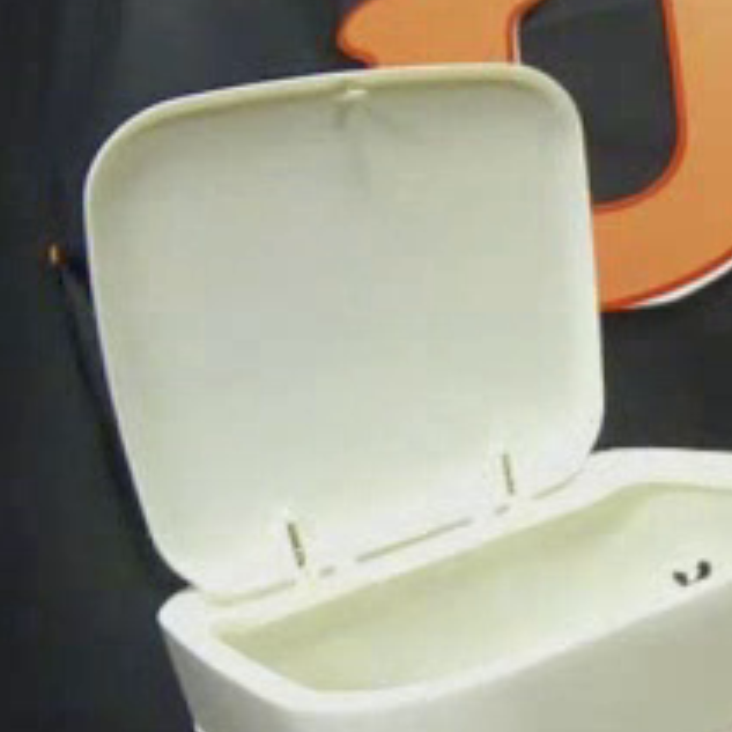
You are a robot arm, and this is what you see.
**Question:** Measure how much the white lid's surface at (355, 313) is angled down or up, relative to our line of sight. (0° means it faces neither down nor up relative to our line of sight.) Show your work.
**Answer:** Normal (right, down, forward): [0.42, 0.00, -0.91]
Result: 3 degrees up

